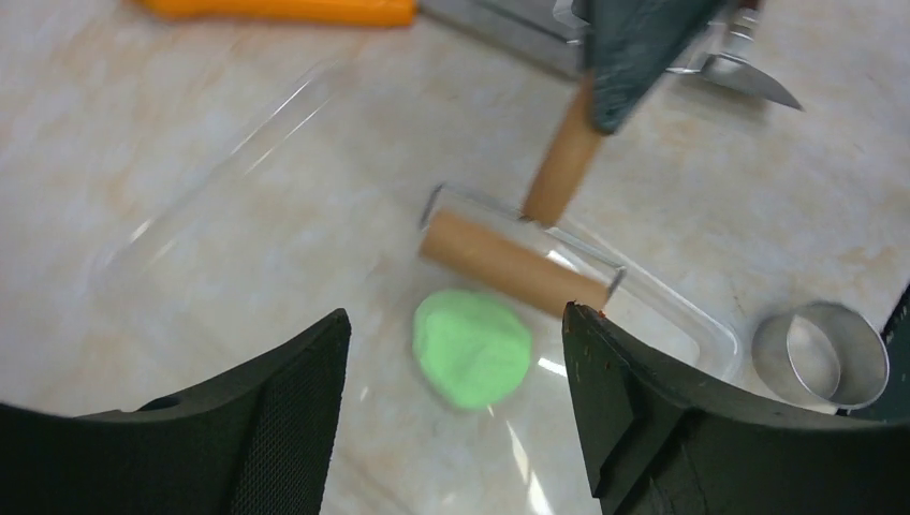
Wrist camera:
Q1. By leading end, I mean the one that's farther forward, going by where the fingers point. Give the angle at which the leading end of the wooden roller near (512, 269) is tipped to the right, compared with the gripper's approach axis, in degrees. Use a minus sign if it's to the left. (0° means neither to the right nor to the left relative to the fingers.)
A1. -67

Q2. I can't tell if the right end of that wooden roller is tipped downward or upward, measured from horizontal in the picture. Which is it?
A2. Down

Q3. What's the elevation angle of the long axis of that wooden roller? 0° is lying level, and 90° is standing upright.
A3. 2°

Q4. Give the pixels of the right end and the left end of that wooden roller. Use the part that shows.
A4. (602, 310) and (425, 230)

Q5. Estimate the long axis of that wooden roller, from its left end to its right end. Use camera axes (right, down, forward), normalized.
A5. x=0.90, y=0.41, z=-0.12

